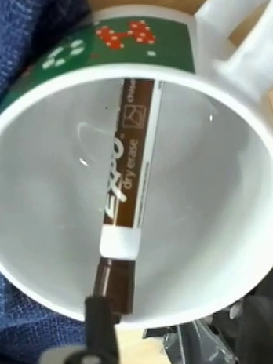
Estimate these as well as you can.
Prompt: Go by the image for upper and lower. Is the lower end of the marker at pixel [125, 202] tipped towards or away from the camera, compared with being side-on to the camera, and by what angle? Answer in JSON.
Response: {"direction": "towards", "degrees": 3}

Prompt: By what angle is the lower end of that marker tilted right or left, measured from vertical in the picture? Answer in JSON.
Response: {"direction": "left", "degrees": 7}

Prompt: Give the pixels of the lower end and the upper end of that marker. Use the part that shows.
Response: [111, 318] and [141, 78]

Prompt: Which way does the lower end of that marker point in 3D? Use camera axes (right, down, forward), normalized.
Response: [-0.12, 0.99, -0.09]

